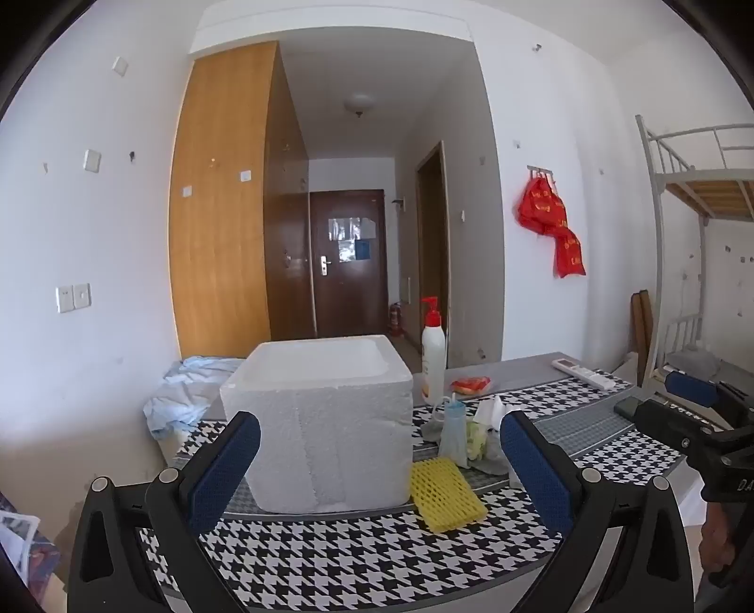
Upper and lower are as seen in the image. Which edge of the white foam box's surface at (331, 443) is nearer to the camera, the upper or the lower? the upper edge
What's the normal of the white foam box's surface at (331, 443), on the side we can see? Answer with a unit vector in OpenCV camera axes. [0.14, 0.13, -0.98]
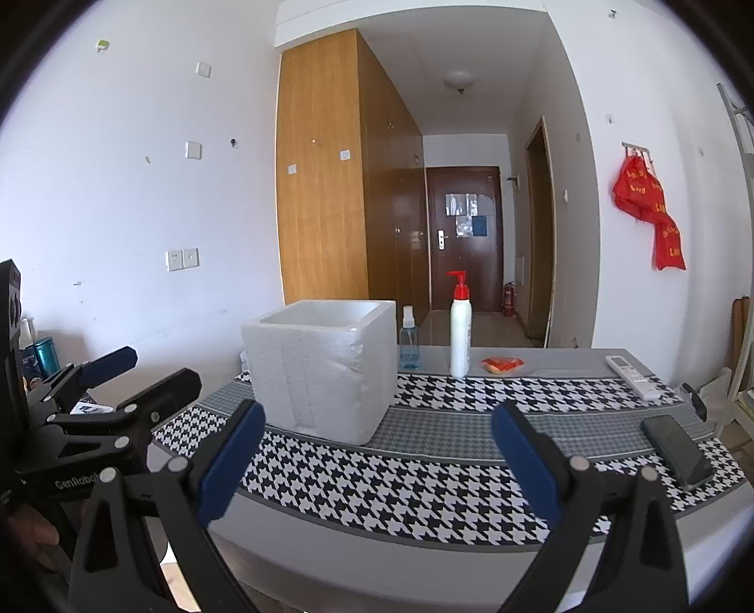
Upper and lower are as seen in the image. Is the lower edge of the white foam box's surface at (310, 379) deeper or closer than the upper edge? deeper
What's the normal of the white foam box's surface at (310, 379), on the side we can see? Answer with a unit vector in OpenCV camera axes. [-0.29, 0.22, -0.93]
